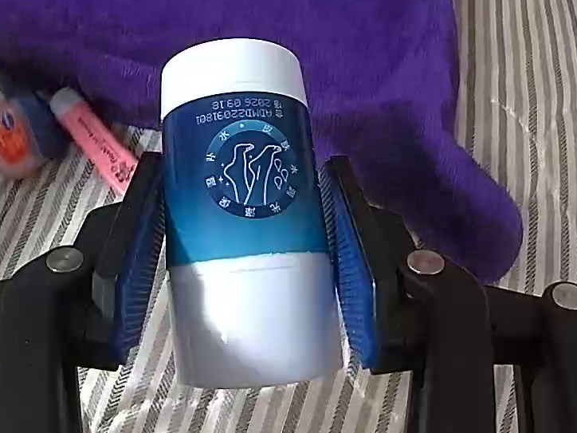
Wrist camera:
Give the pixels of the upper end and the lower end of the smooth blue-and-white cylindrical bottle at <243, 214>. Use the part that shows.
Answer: <235, 39> and <252, 387>
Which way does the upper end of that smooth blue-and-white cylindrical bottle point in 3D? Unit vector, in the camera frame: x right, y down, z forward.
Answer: (-0.07, -0.99, 0.11)
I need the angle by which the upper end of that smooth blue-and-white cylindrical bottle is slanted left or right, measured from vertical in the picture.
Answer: 3 degrees left
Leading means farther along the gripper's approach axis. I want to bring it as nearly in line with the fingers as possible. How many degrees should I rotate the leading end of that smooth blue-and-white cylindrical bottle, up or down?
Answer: Turn it 48 degrees down
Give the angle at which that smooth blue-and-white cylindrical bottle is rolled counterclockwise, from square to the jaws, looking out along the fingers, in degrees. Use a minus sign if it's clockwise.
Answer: 4
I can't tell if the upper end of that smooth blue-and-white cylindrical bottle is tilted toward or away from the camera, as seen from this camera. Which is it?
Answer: Away from the camera
